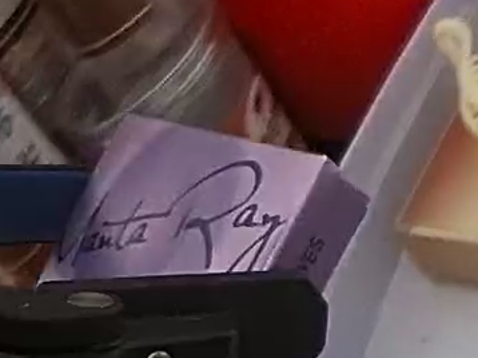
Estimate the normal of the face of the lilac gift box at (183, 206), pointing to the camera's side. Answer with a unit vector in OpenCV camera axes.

[-0.68, -0.50, -0.54]

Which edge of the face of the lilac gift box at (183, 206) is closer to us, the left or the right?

right

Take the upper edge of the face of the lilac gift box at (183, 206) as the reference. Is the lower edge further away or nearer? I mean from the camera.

nearer

